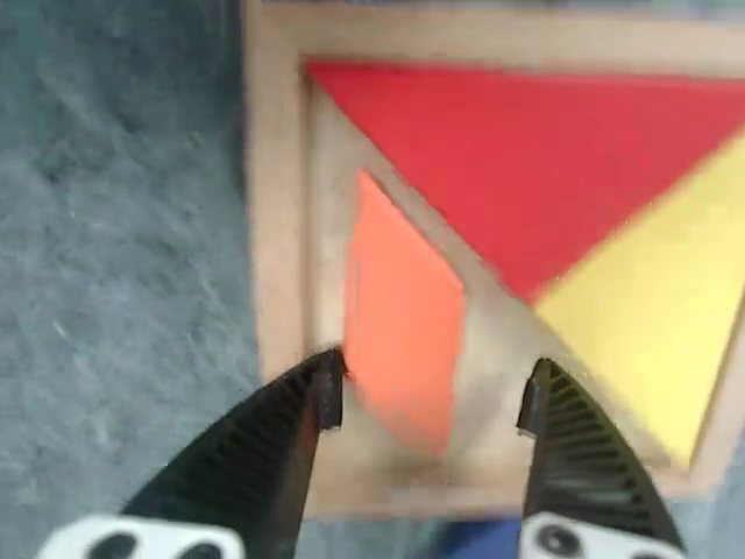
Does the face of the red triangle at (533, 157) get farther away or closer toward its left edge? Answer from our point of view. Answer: closer
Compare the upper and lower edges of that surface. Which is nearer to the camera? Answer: upper
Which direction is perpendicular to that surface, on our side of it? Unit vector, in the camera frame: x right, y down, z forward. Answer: (0.12, 0.38, -0.92)
